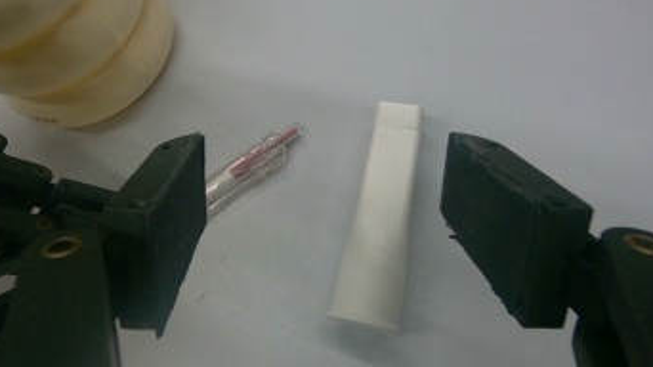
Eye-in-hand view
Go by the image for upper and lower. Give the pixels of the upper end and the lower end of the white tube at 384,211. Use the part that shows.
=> 402,103 and 364,325
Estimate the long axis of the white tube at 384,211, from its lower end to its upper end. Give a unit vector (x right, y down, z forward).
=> (0.22, -0.92, 0.33)
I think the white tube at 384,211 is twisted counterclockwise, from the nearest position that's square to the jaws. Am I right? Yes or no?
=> no
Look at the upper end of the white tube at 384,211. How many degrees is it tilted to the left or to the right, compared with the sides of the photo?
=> 10 deg right
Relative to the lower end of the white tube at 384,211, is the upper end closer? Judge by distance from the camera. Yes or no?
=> no
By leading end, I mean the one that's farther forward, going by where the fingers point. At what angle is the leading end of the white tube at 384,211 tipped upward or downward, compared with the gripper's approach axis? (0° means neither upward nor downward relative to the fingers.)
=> 48 deg up
